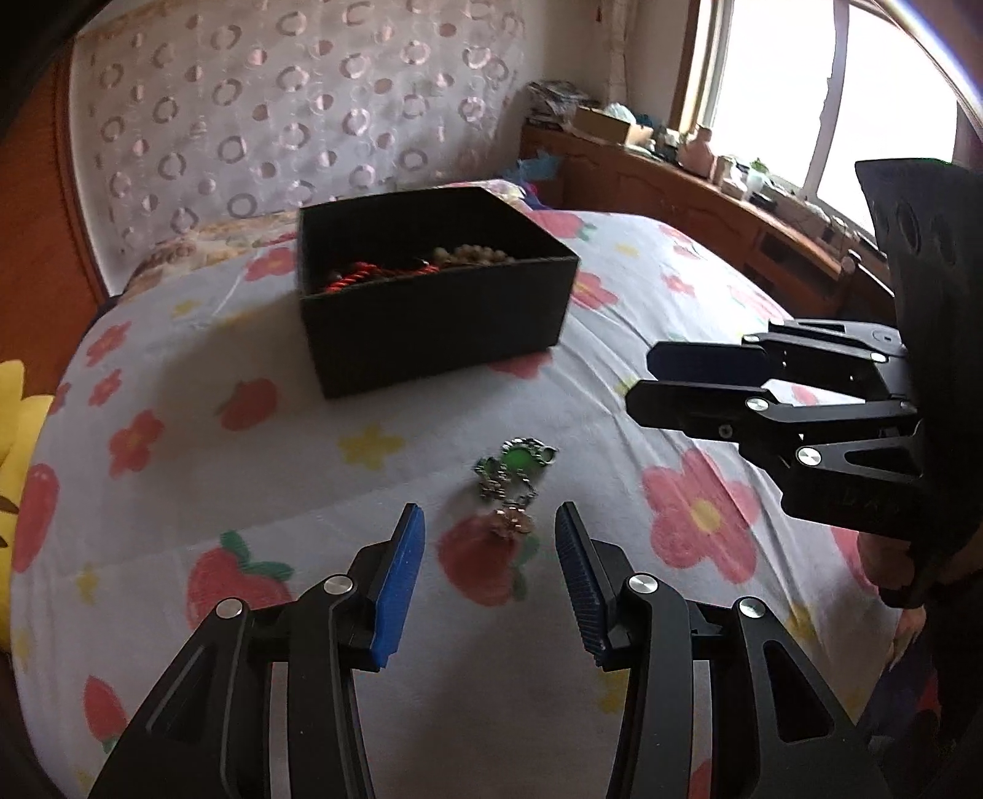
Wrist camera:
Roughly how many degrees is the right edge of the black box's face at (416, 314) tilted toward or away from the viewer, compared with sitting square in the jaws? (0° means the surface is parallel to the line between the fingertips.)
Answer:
Away from the viewer by 24 degrees
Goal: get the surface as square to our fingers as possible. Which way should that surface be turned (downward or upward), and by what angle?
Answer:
Turn it upward by 37 degrees
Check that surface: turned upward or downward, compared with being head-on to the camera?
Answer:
Downward
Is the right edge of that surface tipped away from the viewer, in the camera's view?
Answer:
Yes
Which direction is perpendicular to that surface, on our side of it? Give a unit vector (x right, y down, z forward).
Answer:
(0.41, 0.70, -0.58)
